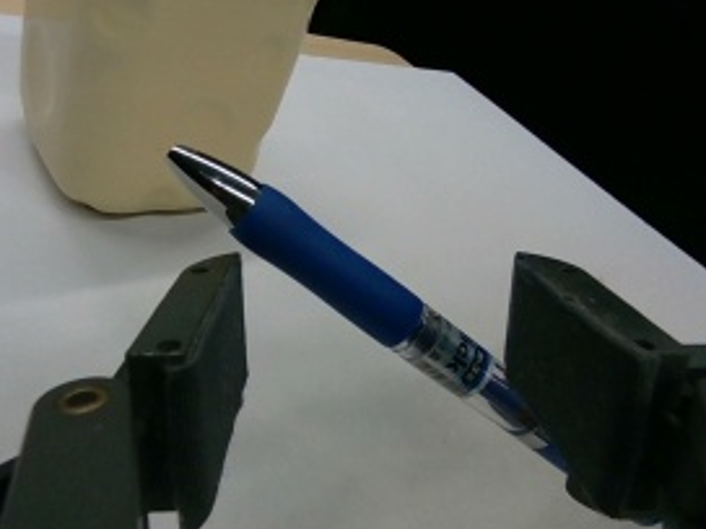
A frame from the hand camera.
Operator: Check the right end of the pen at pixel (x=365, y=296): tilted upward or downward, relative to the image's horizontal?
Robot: Down.
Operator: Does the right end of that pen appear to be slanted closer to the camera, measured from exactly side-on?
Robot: No.
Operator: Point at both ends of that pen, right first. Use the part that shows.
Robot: (x=573, y=455) and (x=172, y=148)
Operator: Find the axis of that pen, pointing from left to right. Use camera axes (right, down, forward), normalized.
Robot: [0.74, 0.58, 0.34]
